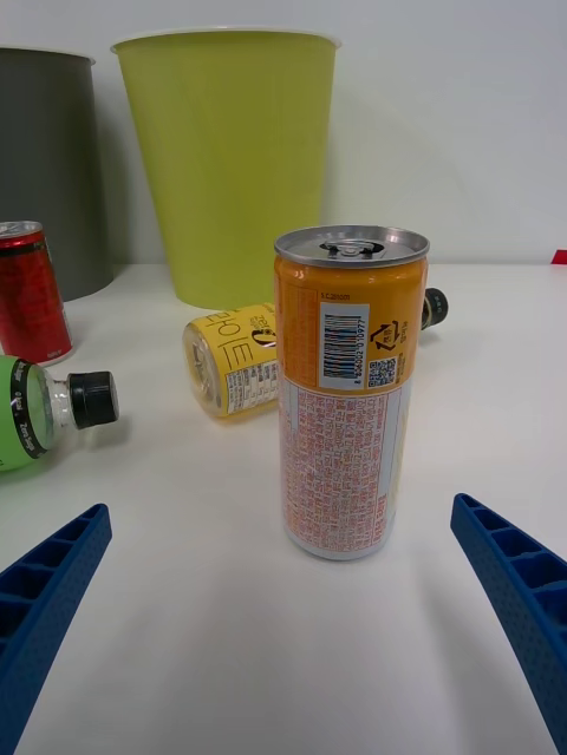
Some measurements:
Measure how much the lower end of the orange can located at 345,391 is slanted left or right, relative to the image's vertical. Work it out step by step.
Ends: lower 334,559; upper 355,225
Result: Left by 4 deg.

